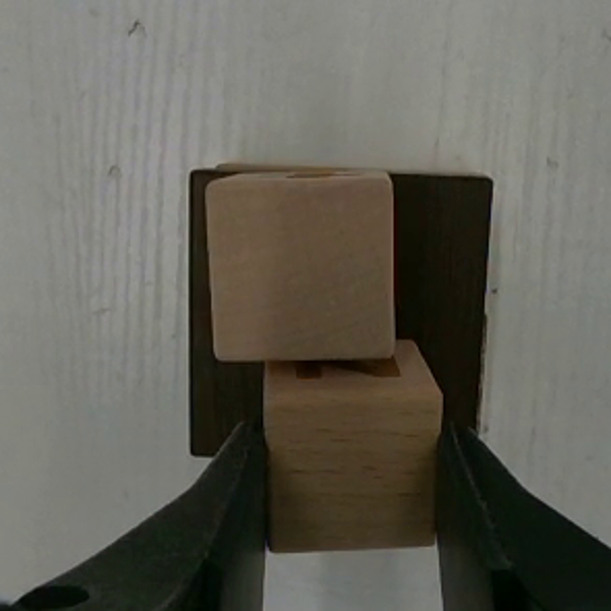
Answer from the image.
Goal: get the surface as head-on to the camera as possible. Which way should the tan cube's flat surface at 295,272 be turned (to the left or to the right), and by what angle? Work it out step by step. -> Normal (right, down, forward): x=-0.07, y=0.16, z=-0.98
Result: turn it to the right by 5 deg
